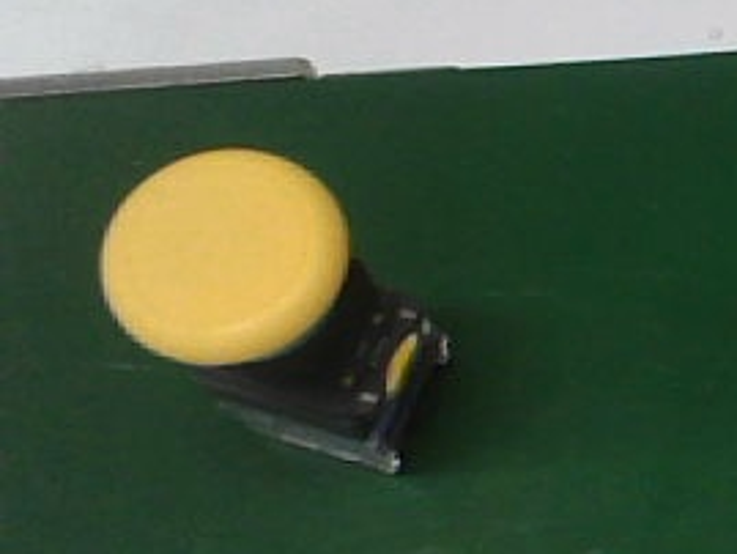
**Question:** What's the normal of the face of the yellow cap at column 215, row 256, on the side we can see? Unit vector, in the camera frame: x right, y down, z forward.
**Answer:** [-0.23, -0.35, -0.91]

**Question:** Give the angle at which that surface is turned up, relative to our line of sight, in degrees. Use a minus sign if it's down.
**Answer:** 22

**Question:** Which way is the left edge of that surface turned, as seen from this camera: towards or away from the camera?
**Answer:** Away

